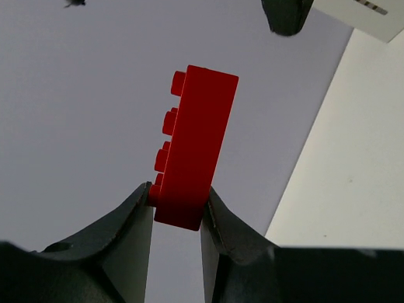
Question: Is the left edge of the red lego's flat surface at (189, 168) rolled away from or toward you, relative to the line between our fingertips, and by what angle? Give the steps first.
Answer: Normal (right, down, forward): (-0.03, 0.23, -0.97)
Line between the fingertips: (1.00, 0.01, 0.03)
Result: Away from me by 4 deg.

